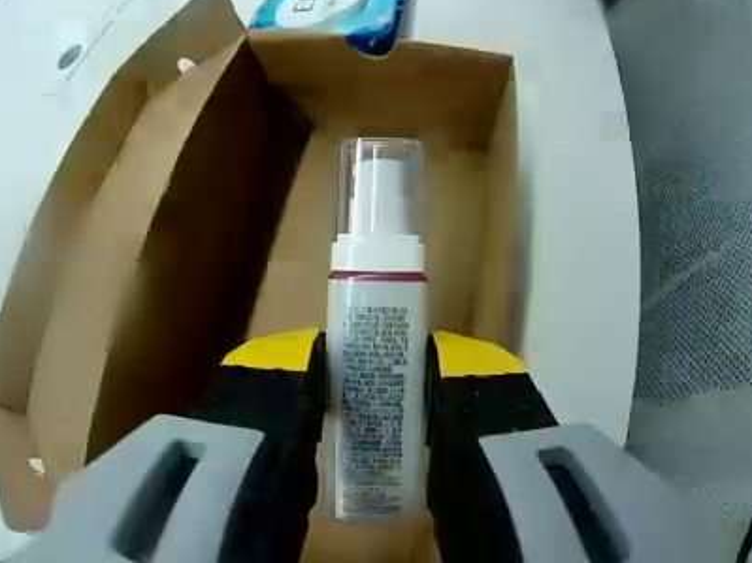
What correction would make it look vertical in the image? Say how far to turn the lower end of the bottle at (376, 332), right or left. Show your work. Ends: lower (378, 521); upper (374, 138)
Result: 0 degrees
